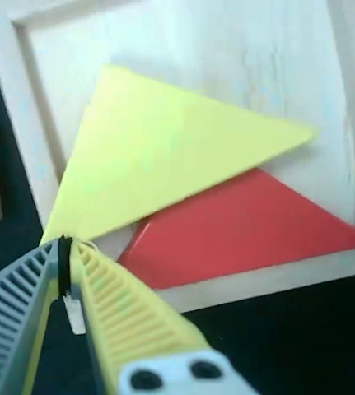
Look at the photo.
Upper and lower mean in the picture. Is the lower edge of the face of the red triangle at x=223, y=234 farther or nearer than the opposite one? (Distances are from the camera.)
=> Farther
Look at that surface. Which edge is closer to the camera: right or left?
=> Left
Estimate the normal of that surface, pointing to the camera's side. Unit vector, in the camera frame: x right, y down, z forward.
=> (0.23, 0.19, -0.96)
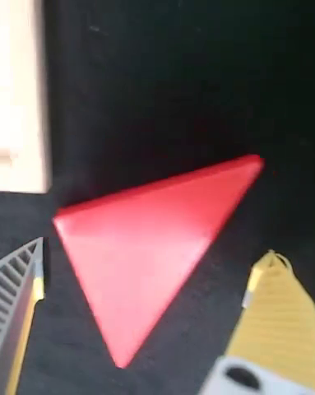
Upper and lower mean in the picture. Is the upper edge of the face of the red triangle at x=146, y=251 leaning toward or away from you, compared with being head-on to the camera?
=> Toward
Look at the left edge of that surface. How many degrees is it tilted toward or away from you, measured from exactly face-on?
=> Away by 3°
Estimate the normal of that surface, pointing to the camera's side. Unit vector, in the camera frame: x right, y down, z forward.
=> (-0.01, 0.39, -0.92)
